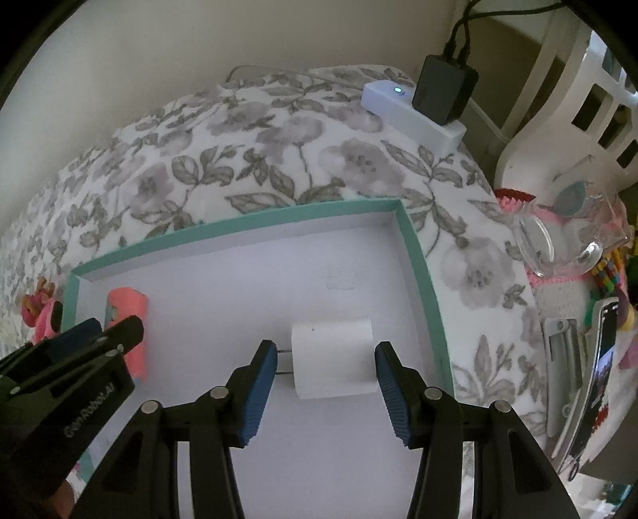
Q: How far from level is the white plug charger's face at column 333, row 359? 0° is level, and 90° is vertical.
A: 2°
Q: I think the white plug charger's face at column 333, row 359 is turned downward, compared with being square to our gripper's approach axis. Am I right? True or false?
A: false
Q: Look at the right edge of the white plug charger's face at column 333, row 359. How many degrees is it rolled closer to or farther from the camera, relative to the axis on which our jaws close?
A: closer by 2°
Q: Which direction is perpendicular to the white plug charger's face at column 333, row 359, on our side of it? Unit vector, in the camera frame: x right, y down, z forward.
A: x=-0.04, y=-0.39, z=-0.92
